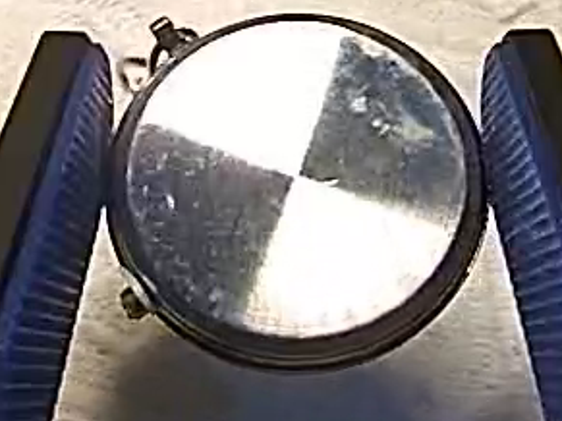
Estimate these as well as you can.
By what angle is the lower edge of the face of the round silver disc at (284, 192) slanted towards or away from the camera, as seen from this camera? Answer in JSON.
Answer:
{"direction": "towards", "degrees": 15}
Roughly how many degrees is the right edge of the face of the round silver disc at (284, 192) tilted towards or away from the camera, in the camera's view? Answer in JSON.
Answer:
{"direction": "towards", "degrees": 6}
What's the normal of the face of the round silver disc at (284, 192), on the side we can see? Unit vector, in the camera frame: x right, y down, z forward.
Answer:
(-0.10, -0.24, -0.96)
